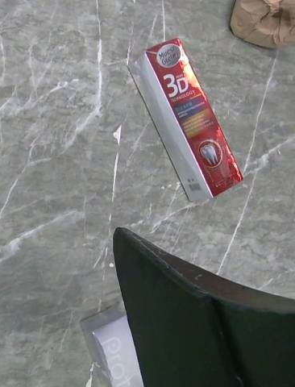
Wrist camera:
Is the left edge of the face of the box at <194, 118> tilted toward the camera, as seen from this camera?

yes

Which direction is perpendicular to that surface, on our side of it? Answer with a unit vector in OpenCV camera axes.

[0.52, -0.11, -0.85]

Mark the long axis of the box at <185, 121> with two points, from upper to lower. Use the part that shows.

<151, 47> and <219, 194>

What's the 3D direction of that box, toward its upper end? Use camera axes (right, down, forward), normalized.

[-0.40, -0.91, -0.13]

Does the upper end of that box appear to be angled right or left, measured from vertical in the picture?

left

